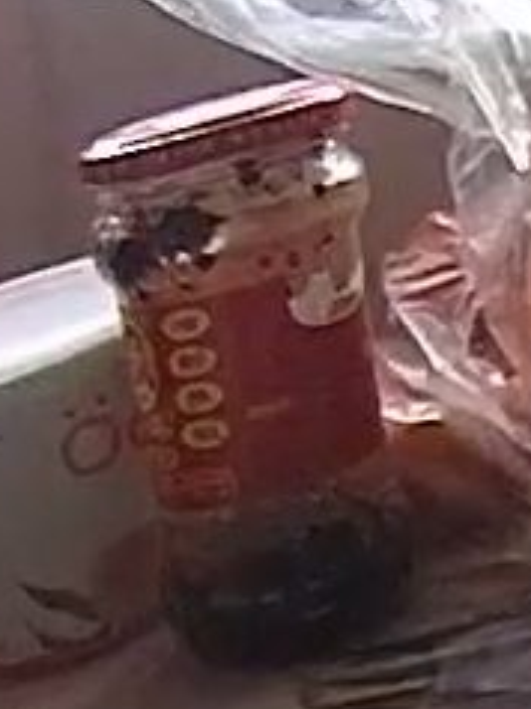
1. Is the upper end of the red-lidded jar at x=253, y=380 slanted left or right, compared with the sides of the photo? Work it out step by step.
Ends: upper x=203, y=101; lower x=317, y=659
Result: Left.
